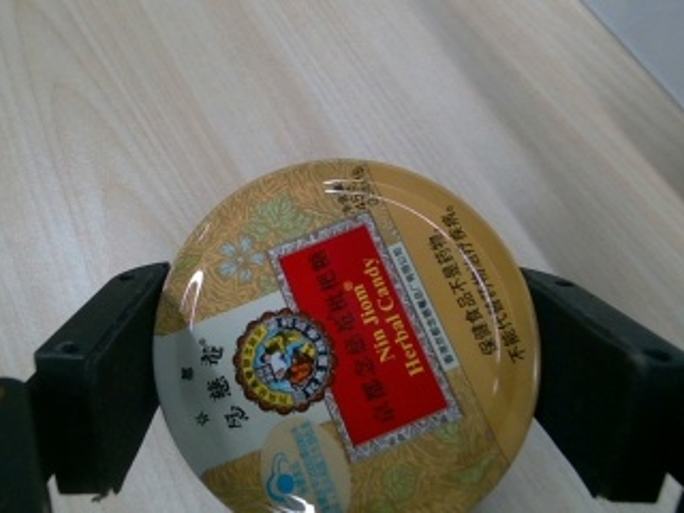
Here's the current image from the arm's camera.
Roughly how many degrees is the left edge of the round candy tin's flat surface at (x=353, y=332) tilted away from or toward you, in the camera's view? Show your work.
Normal (right, down, forward): (0.07, -0.23, -0.97)
Result: 6 deg toward
